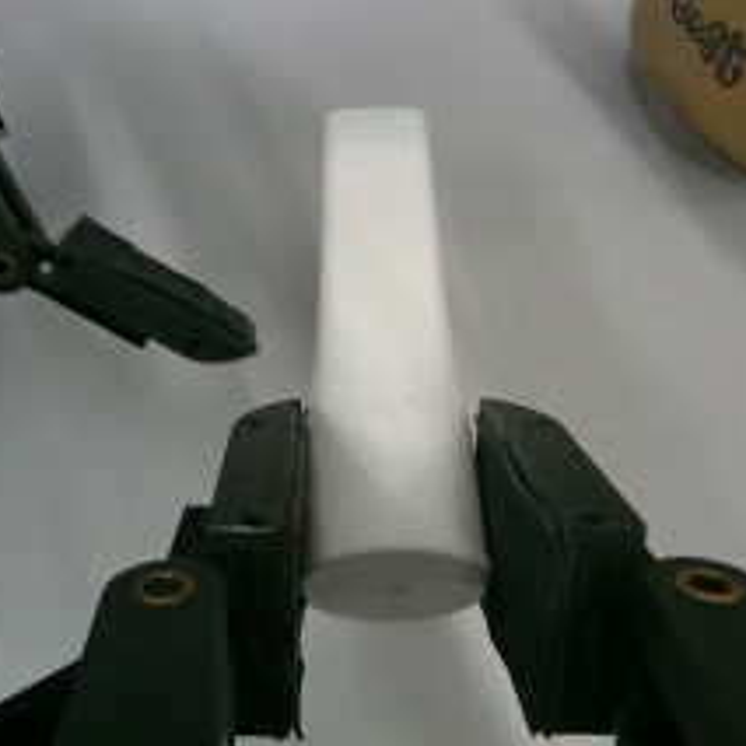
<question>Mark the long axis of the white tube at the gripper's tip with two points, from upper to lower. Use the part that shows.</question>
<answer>(372, 107) and (399, 621)</answer>
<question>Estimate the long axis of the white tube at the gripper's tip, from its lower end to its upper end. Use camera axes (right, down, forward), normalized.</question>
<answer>x=-0.03, y=-0.81, z=0.58</answer>
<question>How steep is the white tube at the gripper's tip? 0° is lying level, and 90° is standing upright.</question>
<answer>9°</answer>
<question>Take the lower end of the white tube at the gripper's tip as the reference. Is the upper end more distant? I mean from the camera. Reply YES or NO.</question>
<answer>YES</answer>
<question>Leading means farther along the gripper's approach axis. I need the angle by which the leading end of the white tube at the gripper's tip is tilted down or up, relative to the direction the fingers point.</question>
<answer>40° up</answer>
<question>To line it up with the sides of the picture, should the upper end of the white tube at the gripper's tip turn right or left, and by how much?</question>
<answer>Turn it 3° right</answer>
